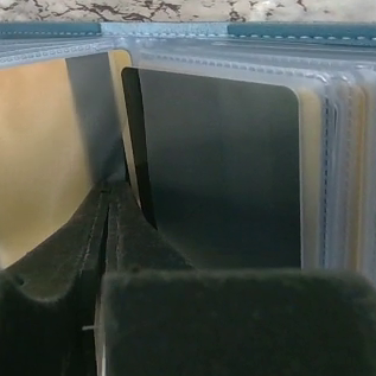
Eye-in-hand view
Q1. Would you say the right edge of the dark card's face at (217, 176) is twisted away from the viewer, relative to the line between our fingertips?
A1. no

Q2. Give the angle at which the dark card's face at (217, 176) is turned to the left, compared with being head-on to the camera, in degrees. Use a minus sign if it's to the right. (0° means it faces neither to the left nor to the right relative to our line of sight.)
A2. 43

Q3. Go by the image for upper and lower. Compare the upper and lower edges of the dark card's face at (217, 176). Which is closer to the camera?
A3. the upper edge

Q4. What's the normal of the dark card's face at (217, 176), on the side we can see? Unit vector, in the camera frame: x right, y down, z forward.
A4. x=-0.67, y=0.39, z=-0.63

